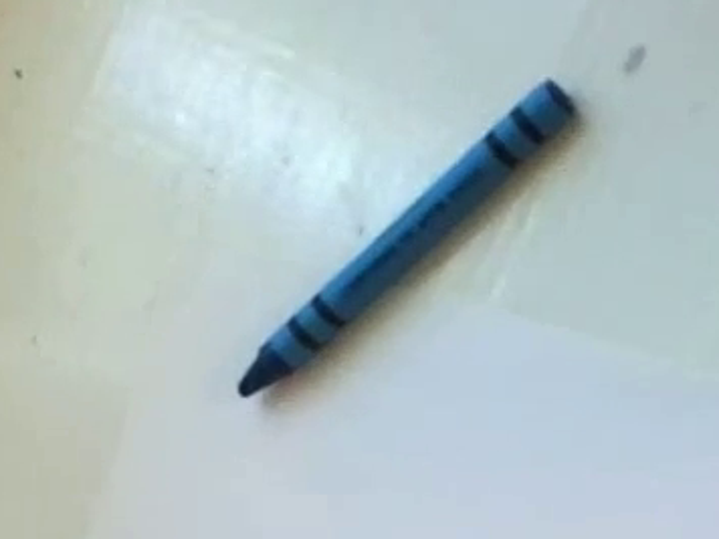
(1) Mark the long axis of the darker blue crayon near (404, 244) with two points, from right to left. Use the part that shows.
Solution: (565, 92) and (242, 395)
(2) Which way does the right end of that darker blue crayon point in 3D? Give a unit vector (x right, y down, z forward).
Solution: [0.69, -0.66, -0.30]
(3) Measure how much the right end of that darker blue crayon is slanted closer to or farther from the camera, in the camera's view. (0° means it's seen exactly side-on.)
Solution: closer by 16°
